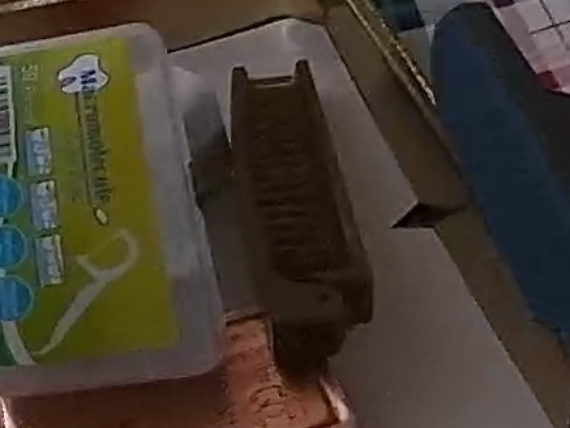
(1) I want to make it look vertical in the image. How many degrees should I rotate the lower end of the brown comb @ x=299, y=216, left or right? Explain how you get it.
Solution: Ends: lower x=338, y=367; upper x=259, y=62
Result: turn it 14 degrees left
